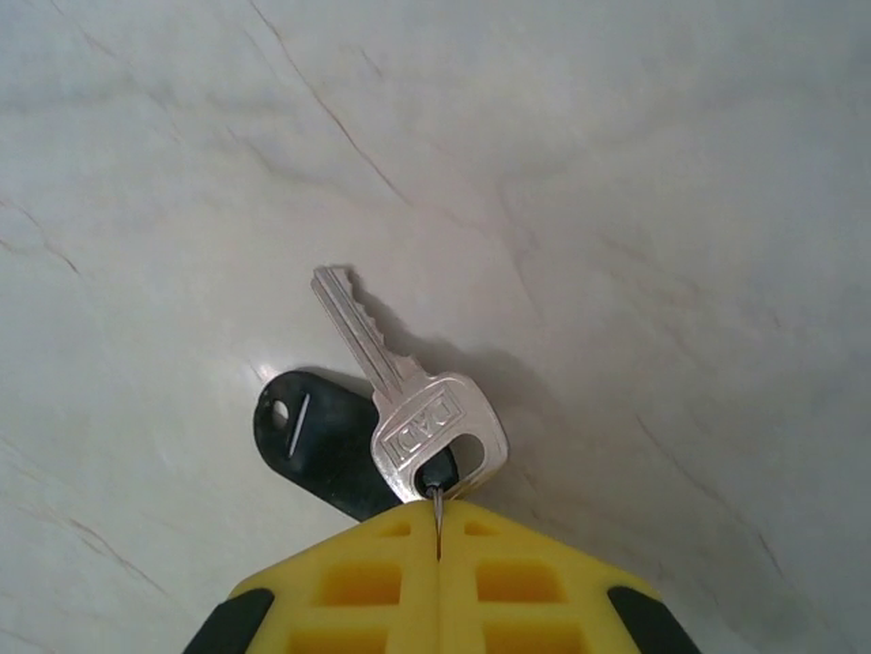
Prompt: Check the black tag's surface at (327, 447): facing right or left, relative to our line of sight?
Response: left

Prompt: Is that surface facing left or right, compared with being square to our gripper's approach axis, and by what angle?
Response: left by 18°

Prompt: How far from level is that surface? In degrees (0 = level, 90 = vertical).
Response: 5°

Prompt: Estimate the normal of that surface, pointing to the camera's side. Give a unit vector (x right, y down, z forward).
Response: x=-0.28, y=0.00, z=-0.96

